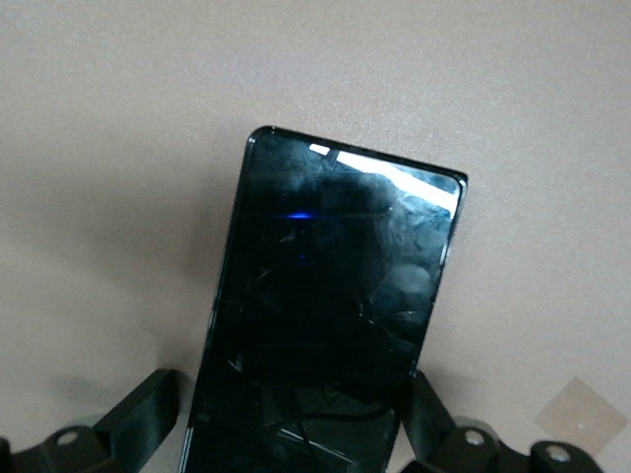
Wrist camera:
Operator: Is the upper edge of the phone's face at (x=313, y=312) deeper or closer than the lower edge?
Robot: Closer
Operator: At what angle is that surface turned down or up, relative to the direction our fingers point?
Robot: Down by 1°
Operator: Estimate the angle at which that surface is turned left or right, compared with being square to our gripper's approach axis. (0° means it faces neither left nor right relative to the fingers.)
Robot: 0°
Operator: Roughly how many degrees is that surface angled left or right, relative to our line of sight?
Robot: 0°
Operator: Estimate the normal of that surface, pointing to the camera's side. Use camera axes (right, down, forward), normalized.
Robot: [0.00, 0.12, -0.99]
